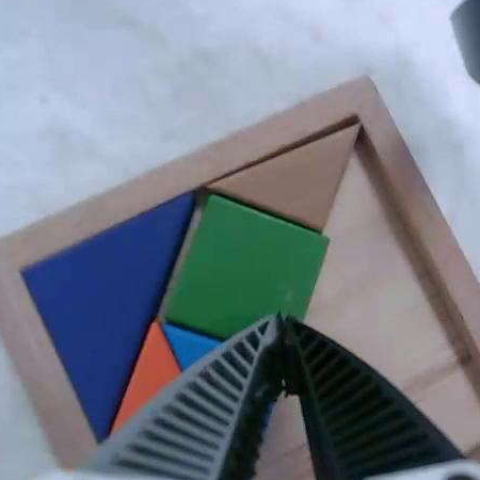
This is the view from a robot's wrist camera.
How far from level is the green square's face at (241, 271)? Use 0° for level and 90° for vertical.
3 degrees
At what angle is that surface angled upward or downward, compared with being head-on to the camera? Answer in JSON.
{"direction": "up", "degrees": 5}
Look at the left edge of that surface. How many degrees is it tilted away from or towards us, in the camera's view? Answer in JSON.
{"direction": "away", "degrees": 3}
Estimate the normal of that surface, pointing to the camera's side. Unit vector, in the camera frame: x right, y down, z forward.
x=-0.06, y=-0.16, z=-0.99
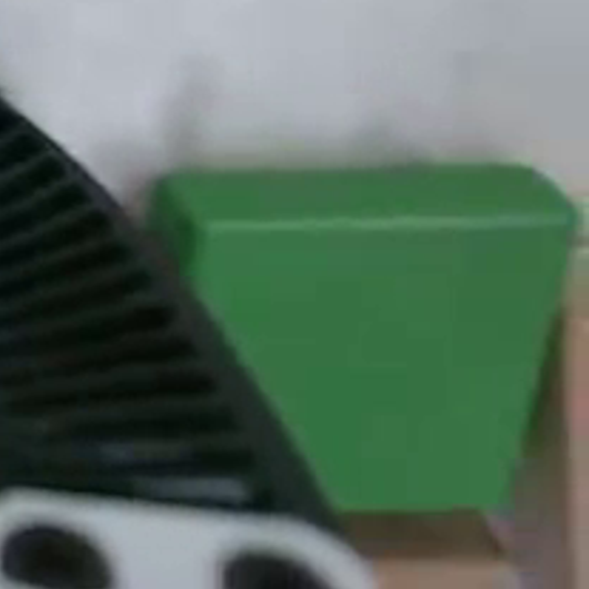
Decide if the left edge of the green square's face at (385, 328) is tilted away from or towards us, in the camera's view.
Towards
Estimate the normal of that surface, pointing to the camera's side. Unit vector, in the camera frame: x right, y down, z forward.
x=0.33, y=0.60, z=-0.73
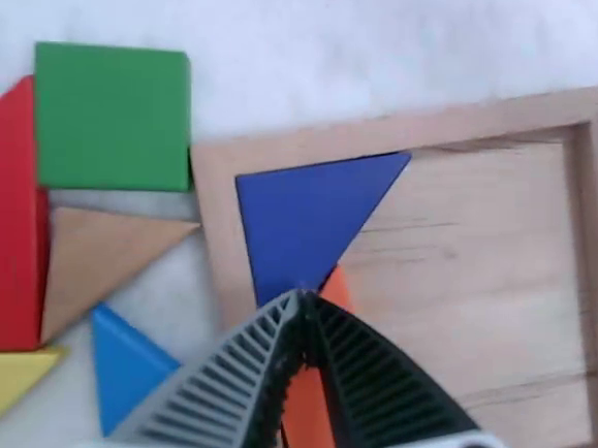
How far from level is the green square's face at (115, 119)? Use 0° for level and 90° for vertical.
1 degree
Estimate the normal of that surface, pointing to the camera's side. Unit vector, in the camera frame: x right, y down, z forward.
x=0.04, y=0.06, z=-1.00
